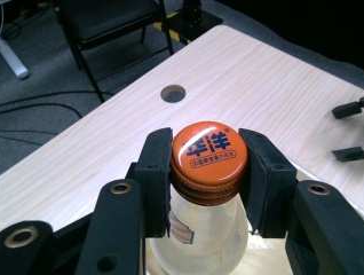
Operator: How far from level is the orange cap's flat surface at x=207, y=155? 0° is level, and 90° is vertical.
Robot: 8 deg
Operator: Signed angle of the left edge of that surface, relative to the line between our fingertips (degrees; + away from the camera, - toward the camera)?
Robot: 2
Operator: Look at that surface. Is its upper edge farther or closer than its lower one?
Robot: Farther
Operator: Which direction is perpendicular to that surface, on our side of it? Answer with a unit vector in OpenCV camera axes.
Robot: [-0.03, -0.65, -0.76]
